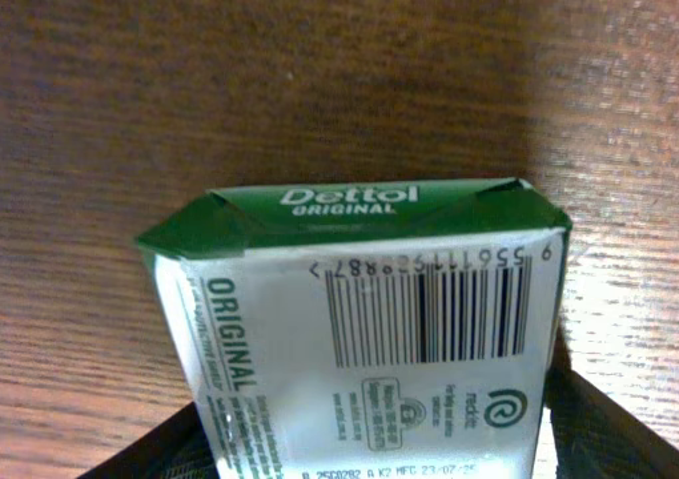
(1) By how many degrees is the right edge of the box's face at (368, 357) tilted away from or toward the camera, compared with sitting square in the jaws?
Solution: away from the camera by 3°
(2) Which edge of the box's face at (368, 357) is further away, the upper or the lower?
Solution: the lower edge
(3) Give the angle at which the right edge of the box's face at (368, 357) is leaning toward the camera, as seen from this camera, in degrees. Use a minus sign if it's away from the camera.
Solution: 0
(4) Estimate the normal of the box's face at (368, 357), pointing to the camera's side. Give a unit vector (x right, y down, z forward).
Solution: (-0.06, 0.40, -0.91)
